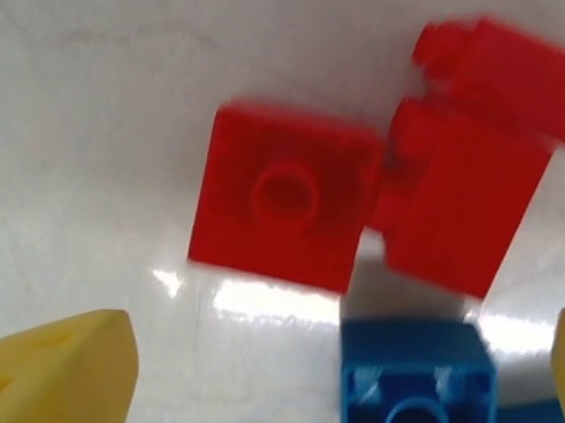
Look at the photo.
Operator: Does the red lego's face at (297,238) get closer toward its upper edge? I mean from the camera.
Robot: yes
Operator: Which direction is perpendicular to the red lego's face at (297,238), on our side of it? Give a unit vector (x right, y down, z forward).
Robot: [-0.08, 0.29, -0.95]
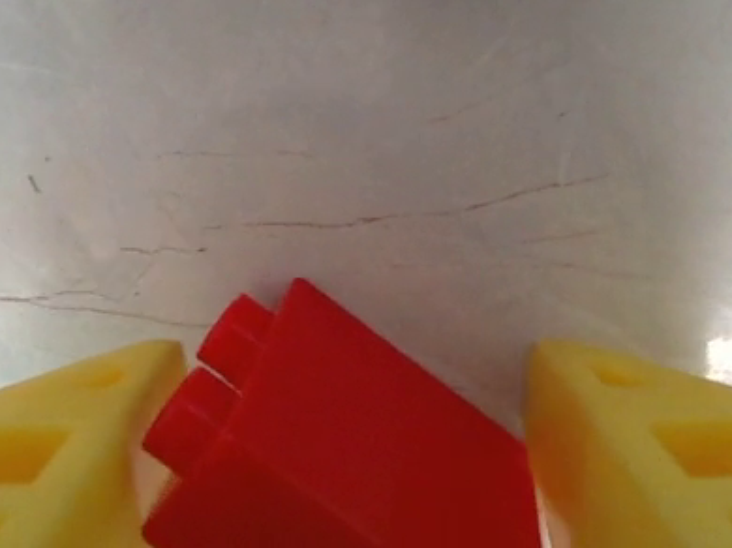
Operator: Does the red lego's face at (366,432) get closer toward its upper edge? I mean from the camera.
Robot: no
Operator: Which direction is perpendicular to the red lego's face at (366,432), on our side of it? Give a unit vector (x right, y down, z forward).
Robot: [0.57, -0.69, -0.45]
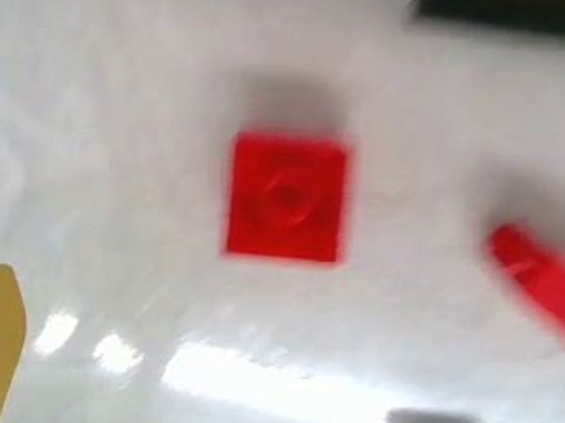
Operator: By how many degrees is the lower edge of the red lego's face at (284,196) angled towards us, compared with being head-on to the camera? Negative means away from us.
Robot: -13
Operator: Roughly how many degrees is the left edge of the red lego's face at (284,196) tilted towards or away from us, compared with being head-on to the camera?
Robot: towards by 1 degree
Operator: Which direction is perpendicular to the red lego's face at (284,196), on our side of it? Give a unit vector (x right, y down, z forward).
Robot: [0.02, 0.25, -0.97]
